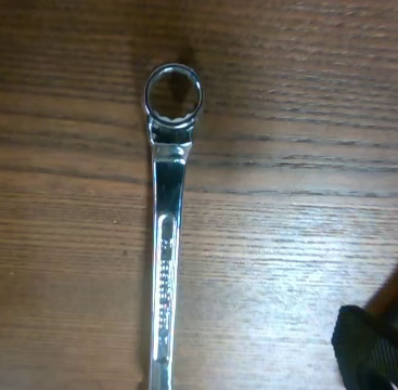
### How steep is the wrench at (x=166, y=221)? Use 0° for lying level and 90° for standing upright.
0 degrees

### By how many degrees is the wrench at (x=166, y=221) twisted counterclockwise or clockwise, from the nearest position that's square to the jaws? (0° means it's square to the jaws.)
CW by 2 degrees

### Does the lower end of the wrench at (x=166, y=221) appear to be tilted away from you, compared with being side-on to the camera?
yes

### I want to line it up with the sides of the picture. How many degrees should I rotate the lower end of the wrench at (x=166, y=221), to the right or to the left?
turn it right by 3 degrees

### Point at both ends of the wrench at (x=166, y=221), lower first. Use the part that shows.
(x=159, y=389) and (x=173, y=63)

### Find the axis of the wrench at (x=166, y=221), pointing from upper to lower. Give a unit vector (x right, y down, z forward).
[-0.08, 0.91, 0.41]

